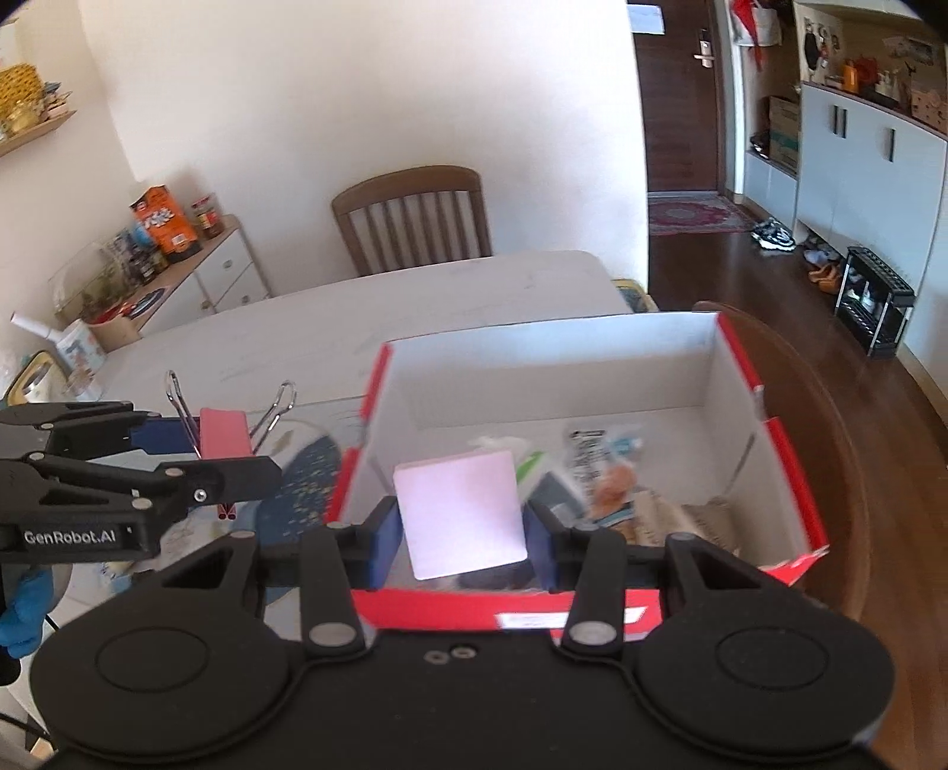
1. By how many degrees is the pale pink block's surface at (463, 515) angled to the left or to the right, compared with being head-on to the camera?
To the right by 3 degrees.
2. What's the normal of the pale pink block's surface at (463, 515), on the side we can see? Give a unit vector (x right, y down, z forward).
x=0.07, y=-0.18, z=-0.98
